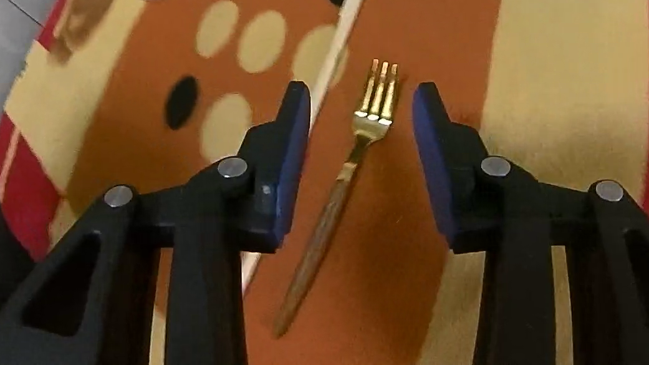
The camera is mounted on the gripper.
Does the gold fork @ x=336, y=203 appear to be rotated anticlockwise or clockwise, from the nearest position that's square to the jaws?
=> clockwise
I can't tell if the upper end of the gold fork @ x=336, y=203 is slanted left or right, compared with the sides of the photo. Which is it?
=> right
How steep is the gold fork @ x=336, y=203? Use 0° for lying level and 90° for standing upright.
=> 2°
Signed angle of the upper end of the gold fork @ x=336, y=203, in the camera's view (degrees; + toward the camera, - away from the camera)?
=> 6
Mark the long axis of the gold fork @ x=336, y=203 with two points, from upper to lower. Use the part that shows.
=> x=392, y=63 and x=274, y=336
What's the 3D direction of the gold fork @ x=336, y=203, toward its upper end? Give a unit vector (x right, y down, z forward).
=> x=0.38, y=-0.92, z=-0.05
